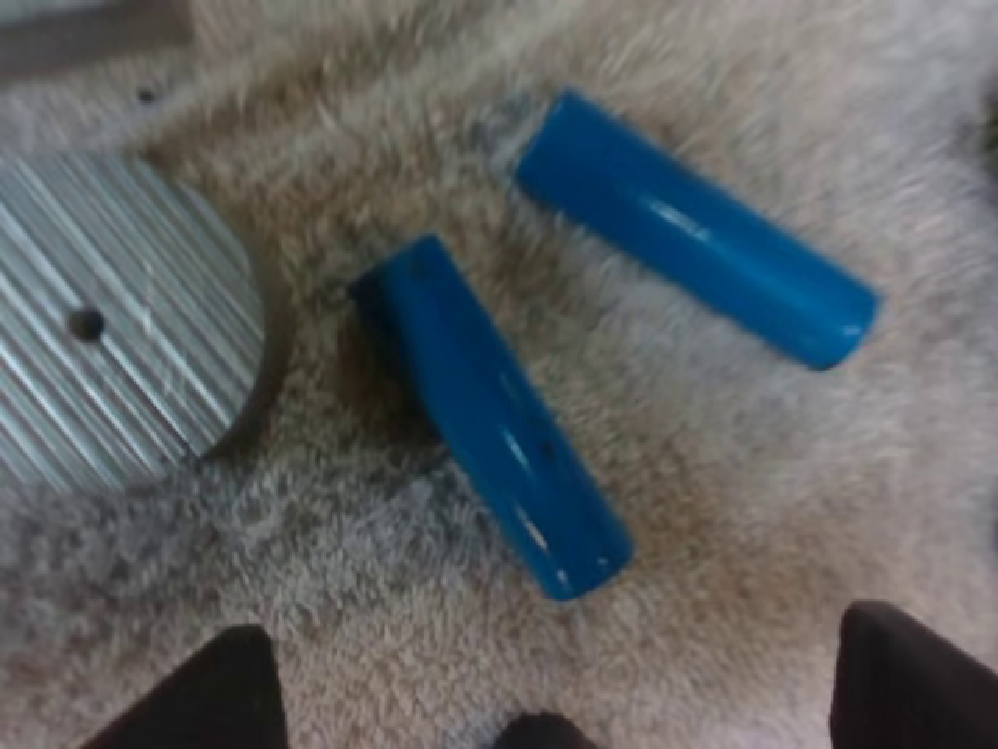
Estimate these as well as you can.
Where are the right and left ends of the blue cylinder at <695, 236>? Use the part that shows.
<857, 345> and <539, 129>
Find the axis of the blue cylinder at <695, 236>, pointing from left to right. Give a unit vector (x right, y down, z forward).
(0.84, 0.54, 0.10)
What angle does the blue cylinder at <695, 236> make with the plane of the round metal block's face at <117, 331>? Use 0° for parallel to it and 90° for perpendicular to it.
1 degree.
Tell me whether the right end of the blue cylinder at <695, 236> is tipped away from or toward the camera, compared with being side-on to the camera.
Away from the camera.
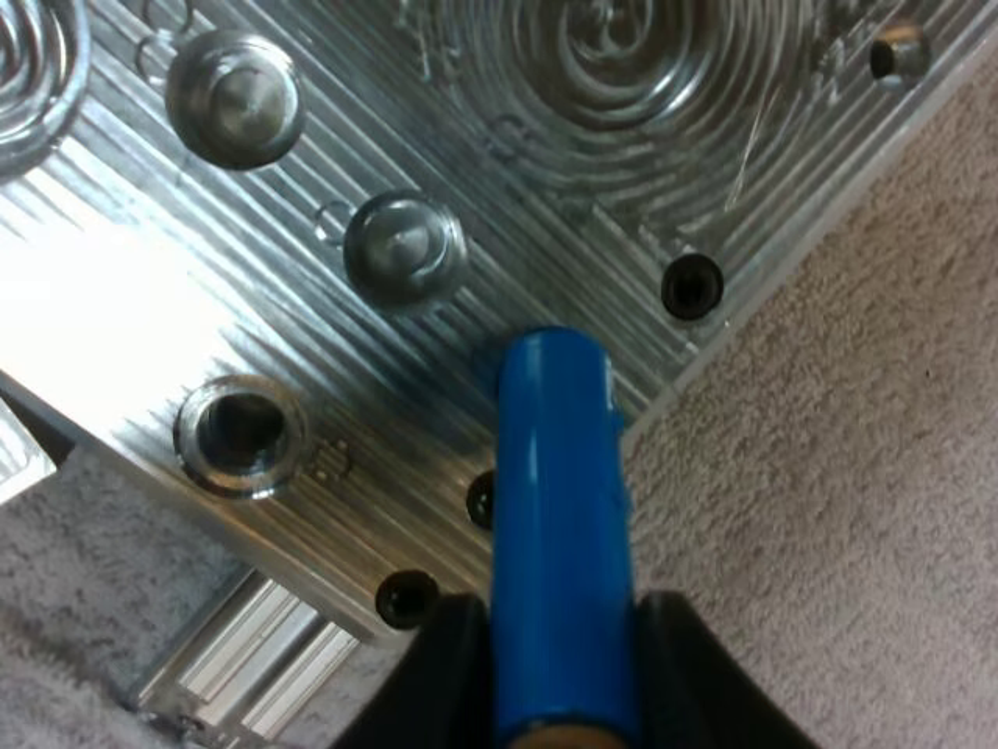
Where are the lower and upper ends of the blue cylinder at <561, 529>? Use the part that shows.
<565, 745> and <558, 329>
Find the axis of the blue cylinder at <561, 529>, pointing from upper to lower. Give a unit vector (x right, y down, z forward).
(-0.04, 0.58, -0.81)
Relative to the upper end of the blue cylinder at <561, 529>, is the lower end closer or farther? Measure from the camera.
Closer.
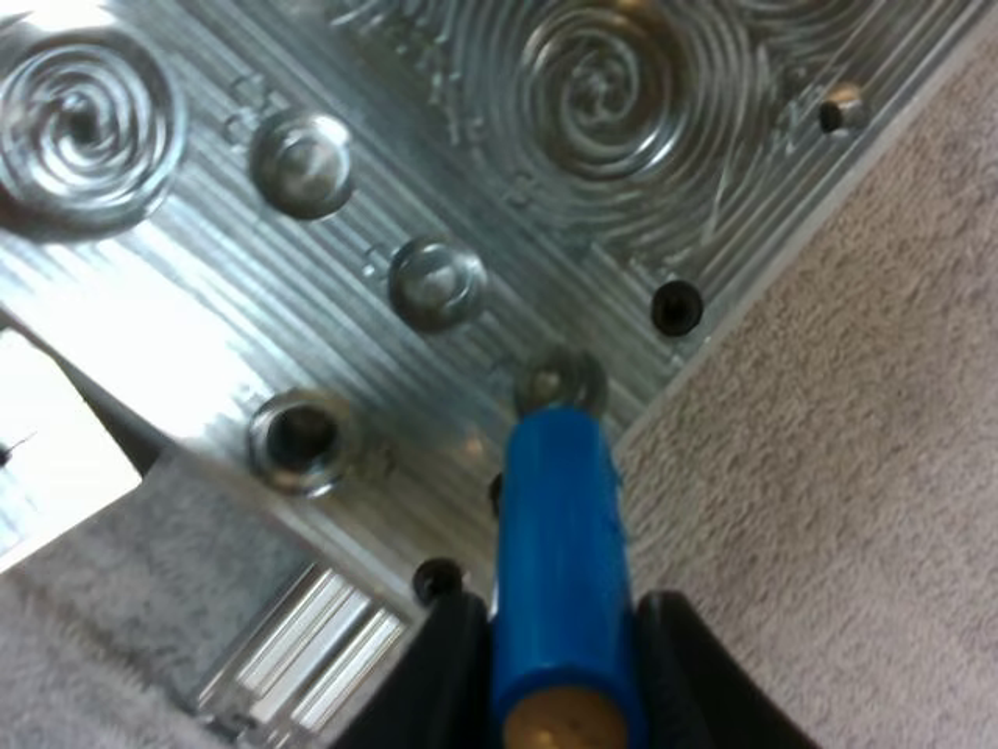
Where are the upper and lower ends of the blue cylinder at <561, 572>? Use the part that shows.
<554, 410> and <569, 748>
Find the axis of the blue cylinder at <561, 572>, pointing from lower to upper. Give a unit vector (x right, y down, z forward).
(0.03, -0.40, 0.91)
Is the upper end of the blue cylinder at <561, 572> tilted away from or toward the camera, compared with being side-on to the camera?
Away from the camera.
